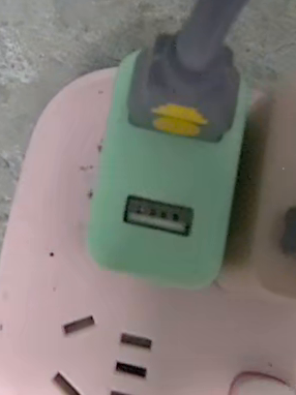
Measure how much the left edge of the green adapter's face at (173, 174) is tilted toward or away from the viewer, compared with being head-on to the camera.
Toward by 8°.
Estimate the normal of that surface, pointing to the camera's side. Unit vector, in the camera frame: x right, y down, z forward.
(0.10, 0.01, -0.99)
